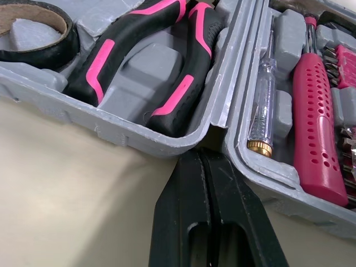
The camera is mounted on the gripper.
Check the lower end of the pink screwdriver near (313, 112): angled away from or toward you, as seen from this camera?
toward
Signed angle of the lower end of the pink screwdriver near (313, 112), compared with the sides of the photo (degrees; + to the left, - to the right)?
-4
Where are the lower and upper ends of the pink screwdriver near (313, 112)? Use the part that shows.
(319, 204) and (306, 16)
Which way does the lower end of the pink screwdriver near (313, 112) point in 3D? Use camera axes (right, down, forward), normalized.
x=-0.30, y=0.77, z=-0.56
